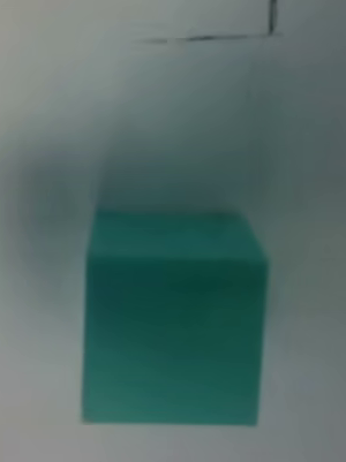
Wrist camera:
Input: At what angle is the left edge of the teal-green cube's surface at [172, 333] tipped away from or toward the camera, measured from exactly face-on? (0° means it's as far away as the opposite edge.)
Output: toward by 5°
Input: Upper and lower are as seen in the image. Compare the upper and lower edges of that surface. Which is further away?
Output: lower
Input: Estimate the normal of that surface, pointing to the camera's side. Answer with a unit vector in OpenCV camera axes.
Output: (0.08, 0.13, -0.99)
